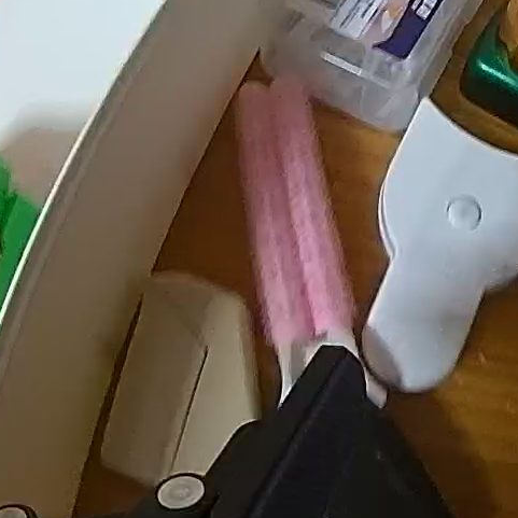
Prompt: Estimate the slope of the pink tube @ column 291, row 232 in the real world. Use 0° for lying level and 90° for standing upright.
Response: 2°

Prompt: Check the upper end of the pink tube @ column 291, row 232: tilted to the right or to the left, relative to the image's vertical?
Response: left

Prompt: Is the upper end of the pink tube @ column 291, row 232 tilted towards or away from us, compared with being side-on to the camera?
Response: away

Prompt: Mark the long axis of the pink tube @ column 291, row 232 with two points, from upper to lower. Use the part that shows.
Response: column 272, row 79 and column 320, row 384

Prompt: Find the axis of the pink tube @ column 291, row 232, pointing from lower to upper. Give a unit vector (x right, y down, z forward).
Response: [-0.14, -0.95, 0.28]

